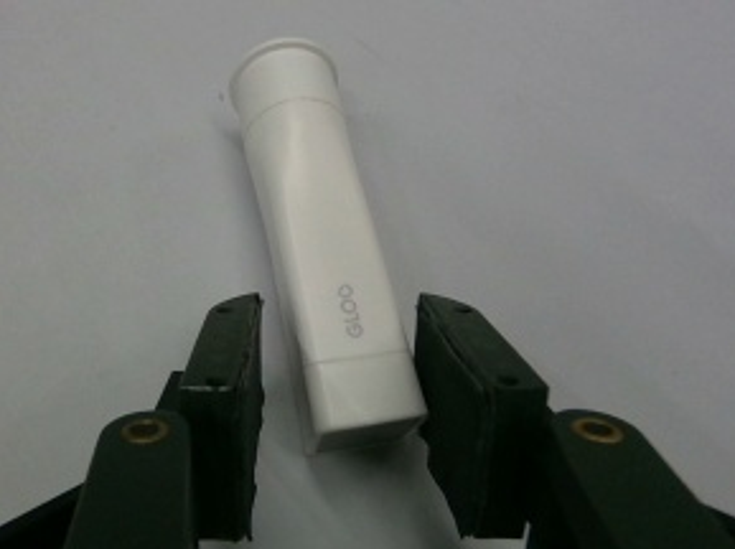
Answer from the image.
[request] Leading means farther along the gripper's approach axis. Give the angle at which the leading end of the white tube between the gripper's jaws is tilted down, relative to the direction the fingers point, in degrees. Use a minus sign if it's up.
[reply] -45
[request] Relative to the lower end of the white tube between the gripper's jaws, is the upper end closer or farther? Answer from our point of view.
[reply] farther
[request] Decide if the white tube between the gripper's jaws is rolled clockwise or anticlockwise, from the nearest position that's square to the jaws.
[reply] anticlockwise
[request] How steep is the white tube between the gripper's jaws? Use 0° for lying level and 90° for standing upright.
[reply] 2 degrees
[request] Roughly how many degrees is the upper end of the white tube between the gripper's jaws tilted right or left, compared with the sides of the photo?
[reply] left by 16 degrees
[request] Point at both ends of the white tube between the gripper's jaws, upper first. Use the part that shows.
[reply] [265, 44] and [379, 439]
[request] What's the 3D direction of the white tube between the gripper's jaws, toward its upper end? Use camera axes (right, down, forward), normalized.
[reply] x=-0.27, y=-0.85, z=0.45
